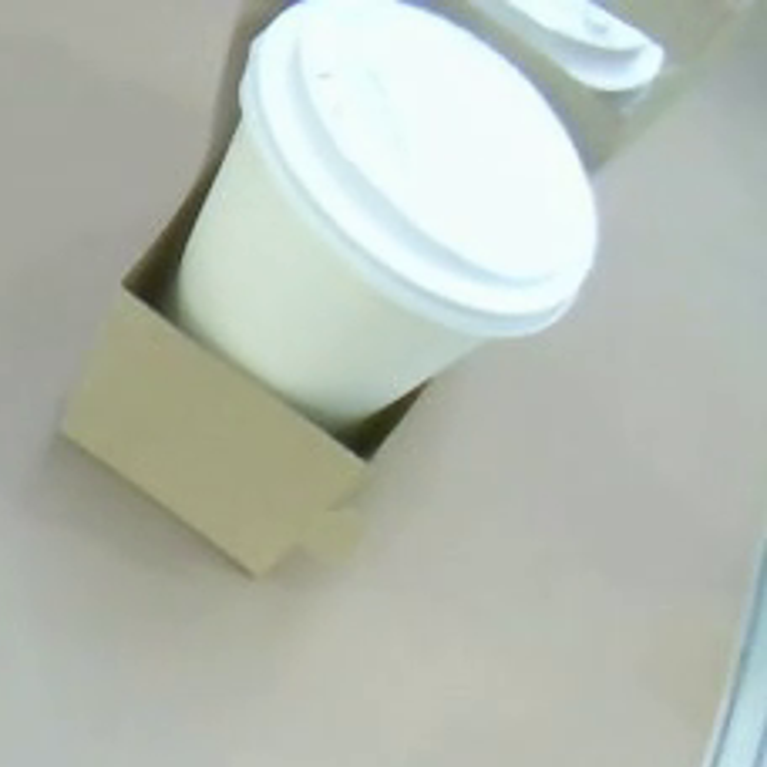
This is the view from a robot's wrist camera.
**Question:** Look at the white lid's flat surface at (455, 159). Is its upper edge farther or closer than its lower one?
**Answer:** Farther

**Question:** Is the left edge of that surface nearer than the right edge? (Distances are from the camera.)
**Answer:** Yes

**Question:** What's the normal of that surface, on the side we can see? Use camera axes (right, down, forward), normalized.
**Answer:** x=0.50, y=-0.38, z=-0.78

